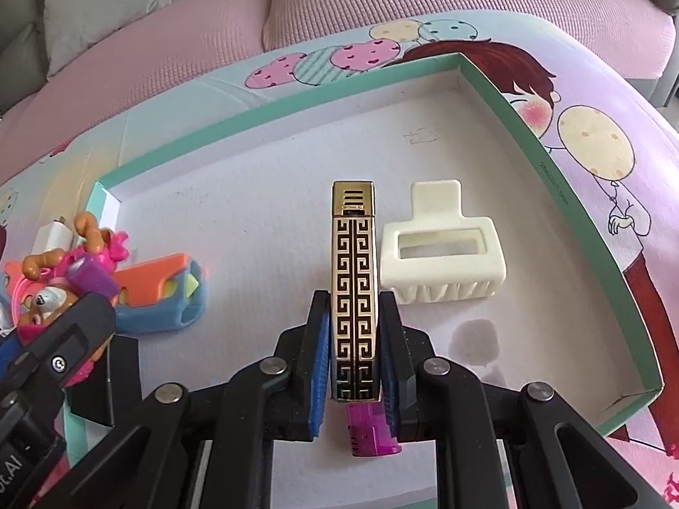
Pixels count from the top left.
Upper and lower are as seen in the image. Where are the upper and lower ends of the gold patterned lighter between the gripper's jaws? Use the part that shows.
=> (352,180) and (355,402)
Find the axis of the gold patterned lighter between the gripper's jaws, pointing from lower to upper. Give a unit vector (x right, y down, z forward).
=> [0.00, -0.93, 0.37]
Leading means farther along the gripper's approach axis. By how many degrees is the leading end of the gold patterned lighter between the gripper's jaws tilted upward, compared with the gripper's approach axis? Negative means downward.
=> 46
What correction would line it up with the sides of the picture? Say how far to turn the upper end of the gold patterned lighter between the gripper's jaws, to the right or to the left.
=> Turn it to the right by 1 degree.
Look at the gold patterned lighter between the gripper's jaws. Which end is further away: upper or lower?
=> The upper end.
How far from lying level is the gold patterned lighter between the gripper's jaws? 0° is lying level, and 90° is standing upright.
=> 4 degrees.
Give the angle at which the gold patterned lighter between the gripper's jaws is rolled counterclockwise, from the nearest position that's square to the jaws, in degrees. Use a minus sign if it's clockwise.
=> 1
